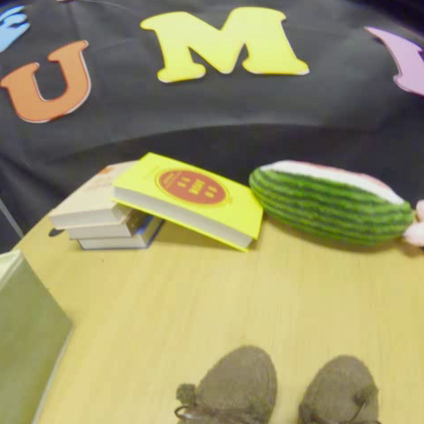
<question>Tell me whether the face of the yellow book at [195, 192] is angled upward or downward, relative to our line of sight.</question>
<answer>up</answer>
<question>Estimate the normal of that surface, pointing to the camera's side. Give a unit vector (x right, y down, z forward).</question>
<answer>x=0.35, y=-0.76, z=-0.55</answer>
